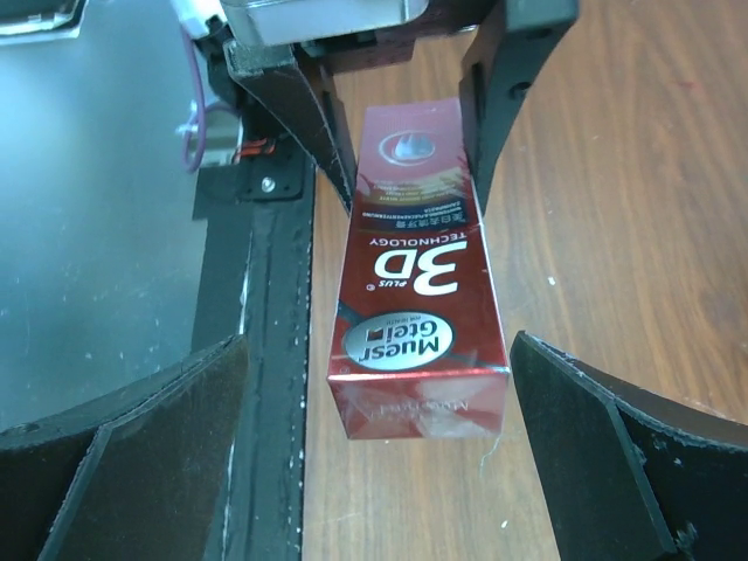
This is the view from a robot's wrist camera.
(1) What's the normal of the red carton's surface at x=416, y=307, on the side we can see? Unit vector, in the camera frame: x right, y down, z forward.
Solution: [-0.13, -0.73, -0.67]
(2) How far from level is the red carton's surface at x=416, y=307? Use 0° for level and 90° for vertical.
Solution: 25 deg.
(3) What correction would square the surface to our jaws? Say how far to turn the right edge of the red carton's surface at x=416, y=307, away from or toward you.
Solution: Turn it 7 deg away from me.
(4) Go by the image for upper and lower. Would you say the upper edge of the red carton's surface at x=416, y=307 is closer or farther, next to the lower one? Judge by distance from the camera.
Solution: Farther.
